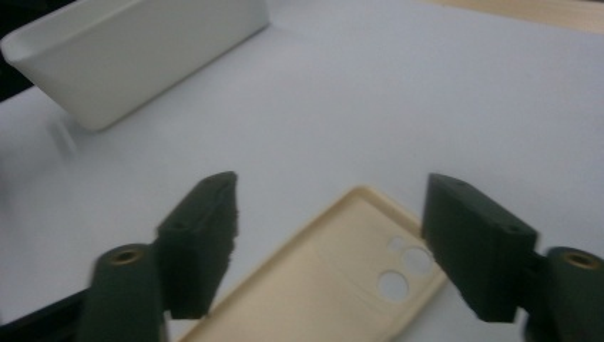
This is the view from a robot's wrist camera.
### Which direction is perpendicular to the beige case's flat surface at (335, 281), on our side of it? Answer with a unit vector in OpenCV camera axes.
(-0.22, -0.62, -0.76)

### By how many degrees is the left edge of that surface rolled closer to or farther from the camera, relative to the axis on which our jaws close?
Farther from the camera by 13 degrees

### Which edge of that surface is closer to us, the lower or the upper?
The lower edge

